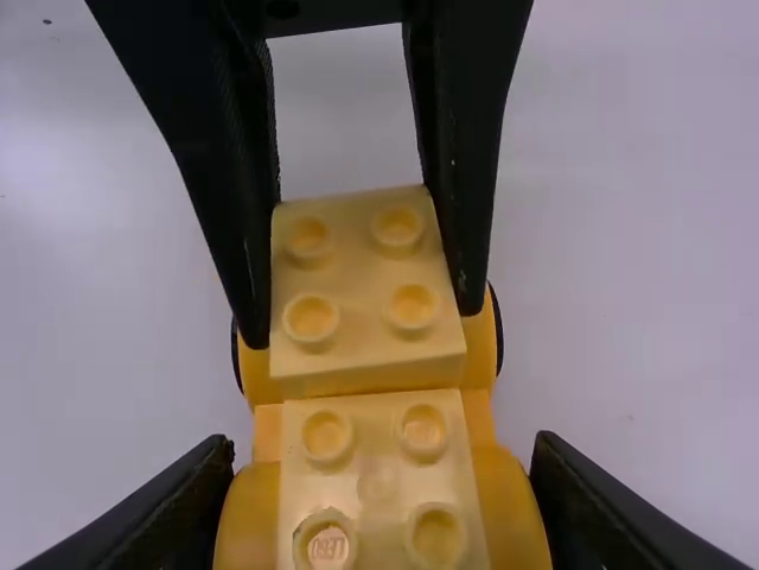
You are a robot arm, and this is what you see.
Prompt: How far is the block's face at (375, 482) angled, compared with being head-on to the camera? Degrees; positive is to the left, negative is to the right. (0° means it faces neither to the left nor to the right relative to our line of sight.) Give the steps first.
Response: Normal (right, down, forward): x=-0.09, y=-0.60, z=-0.79
Result: 6

